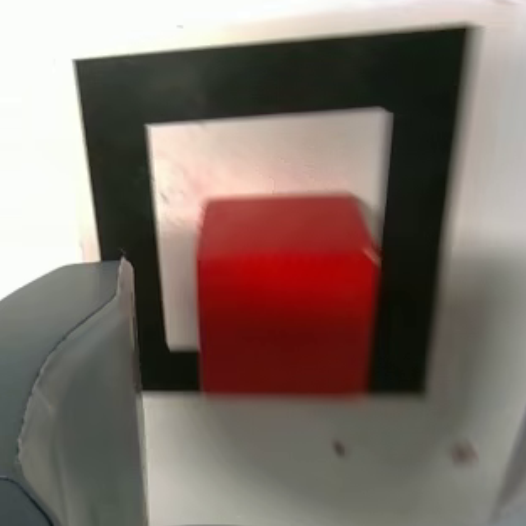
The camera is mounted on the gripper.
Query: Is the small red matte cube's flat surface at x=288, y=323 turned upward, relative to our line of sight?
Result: No.
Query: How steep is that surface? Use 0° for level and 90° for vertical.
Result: 0 degrees.
